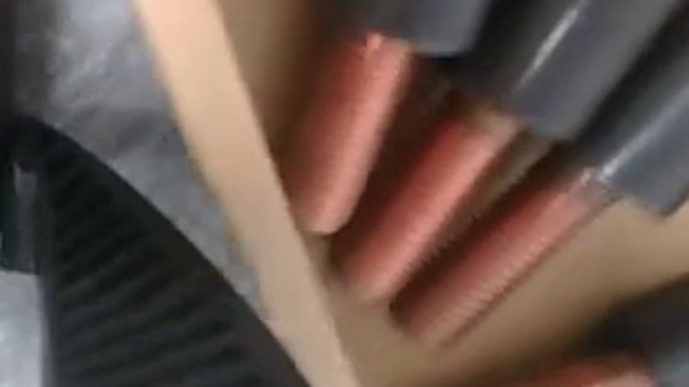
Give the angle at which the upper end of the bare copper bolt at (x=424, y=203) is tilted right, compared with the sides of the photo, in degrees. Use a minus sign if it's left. 38
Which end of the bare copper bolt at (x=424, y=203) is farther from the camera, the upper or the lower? Lower
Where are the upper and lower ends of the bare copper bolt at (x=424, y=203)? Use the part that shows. (x=496, y=110) and (x=354, y=294)
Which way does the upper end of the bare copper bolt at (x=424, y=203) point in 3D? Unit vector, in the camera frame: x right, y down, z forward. [0.52, -0.73, -0.44]
